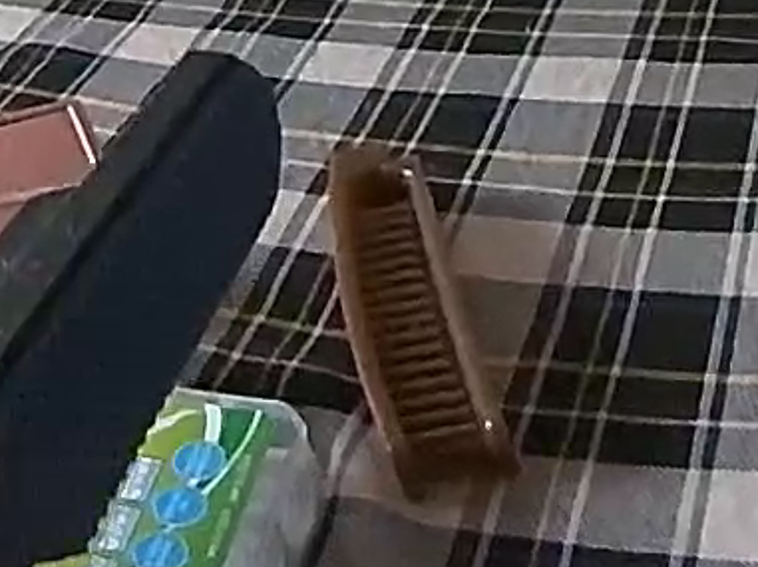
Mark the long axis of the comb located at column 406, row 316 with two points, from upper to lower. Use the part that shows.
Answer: column 362, row 140 and column 456, row 489
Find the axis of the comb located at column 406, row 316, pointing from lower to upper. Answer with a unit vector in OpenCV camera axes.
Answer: x=-0.13, y=-0.65, z=0.75
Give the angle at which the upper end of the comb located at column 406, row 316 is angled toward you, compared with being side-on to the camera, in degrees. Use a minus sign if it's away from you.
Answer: -48
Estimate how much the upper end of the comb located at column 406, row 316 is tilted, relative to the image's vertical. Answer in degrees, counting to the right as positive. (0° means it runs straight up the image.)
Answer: -15
